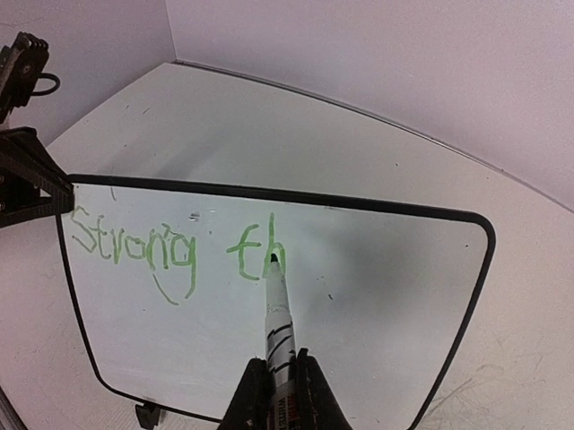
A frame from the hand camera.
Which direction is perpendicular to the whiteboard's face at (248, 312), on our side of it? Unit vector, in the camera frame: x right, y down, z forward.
[-0.08, 0.26, -0.96]
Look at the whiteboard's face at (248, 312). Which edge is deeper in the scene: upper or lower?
lower
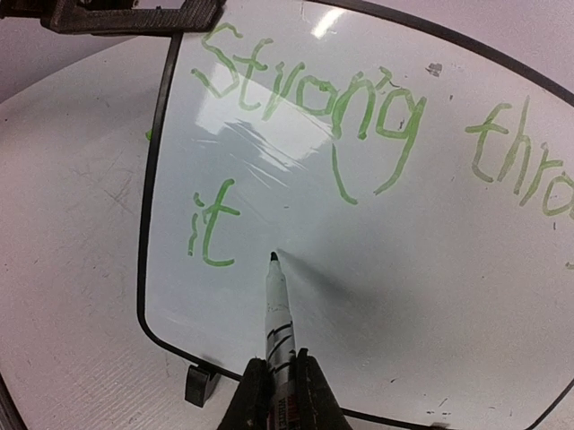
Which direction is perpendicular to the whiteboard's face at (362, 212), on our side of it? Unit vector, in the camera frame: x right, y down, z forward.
[-0.20, 0.27, -0.94]
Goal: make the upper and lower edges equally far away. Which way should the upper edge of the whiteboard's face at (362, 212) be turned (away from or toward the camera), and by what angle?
turn it away from the camera by 15 degrees
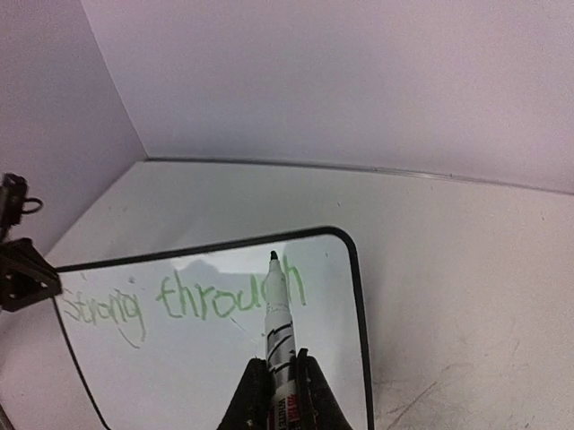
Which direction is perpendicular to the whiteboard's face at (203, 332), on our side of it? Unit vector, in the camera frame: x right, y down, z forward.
[-0.12, 0.11, -0.99]
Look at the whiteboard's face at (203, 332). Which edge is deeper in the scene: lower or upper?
lower
